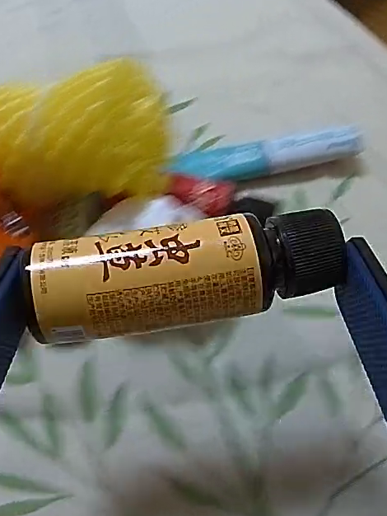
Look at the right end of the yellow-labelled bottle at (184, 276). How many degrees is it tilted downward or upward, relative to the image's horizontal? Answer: up by 12°
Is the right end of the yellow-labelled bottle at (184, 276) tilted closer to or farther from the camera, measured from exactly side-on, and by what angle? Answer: farther by 5°
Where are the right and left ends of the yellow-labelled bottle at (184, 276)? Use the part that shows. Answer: (343, 236) and (22, 305)
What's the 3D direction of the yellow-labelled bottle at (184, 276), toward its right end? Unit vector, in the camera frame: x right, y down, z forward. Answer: (0.97, -0.21, 0.11)
